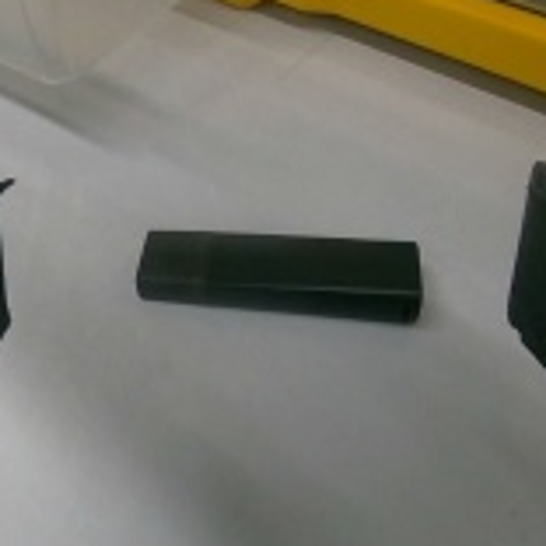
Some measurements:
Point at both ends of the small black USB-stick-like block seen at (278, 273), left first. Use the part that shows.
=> (138, 261) and (422, 286)
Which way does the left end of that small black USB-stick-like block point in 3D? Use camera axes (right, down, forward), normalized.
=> x=-0.99, y=-0.08, z=0.10
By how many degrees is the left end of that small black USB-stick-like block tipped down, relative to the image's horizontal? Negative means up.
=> -5
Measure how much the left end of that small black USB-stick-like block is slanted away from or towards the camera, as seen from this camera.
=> 5 degrees away
